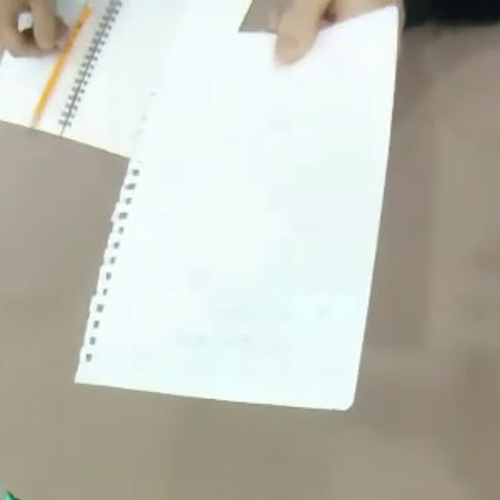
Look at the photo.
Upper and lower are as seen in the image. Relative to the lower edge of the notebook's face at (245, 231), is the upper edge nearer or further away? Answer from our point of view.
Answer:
further away
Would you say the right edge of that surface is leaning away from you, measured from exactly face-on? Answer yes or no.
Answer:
no
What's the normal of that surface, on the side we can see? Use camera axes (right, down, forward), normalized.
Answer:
x=-0.38, y=-0.44, z=-0.81
